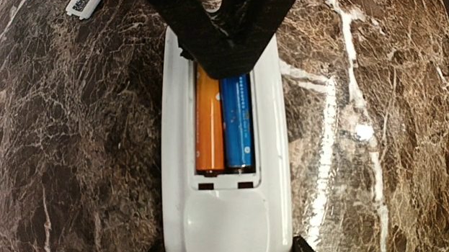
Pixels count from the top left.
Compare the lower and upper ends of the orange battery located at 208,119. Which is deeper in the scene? The upper end.
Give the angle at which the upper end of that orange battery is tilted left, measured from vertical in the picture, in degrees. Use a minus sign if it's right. 3
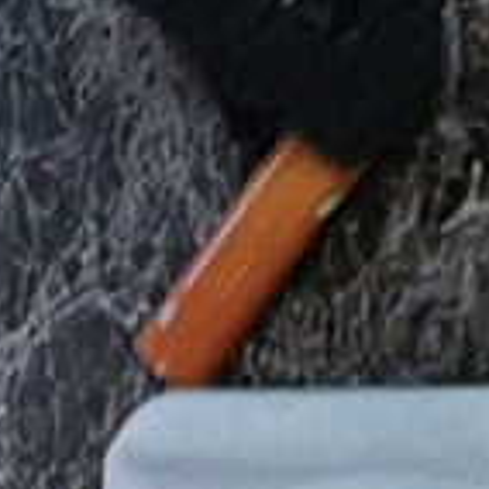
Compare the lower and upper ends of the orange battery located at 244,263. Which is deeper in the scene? The lower end.
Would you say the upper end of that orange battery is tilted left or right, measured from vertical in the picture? Right.
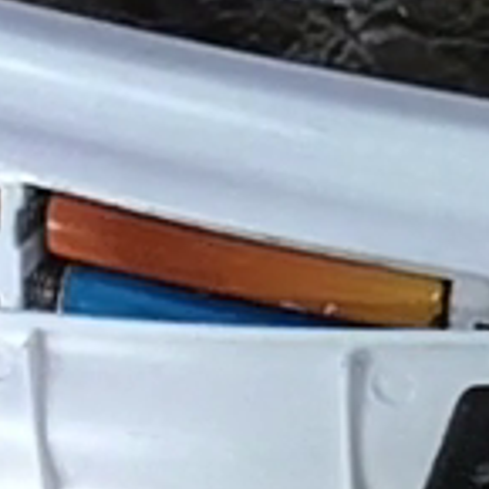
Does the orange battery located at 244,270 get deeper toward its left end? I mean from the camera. Yes.
